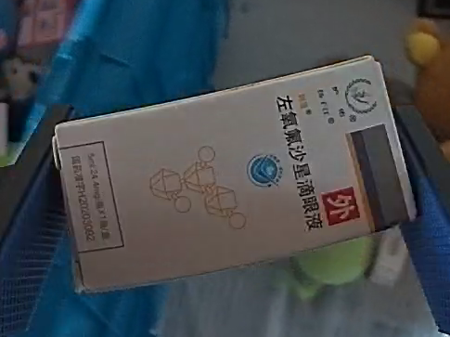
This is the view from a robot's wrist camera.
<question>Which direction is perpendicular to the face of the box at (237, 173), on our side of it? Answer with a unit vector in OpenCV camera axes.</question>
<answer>x=-0.04, y=-0.05, z=-1.00</answer>
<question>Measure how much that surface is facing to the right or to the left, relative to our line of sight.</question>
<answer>1° to the left</answer>
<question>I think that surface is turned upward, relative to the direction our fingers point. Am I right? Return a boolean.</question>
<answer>true</answer>
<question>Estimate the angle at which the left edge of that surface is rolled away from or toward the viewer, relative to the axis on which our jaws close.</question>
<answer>1° away from the viewer</answer>
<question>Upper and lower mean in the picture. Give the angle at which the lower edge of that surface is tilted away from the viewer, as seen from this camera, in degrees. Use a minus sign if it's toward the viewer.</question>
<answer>-3</answer>
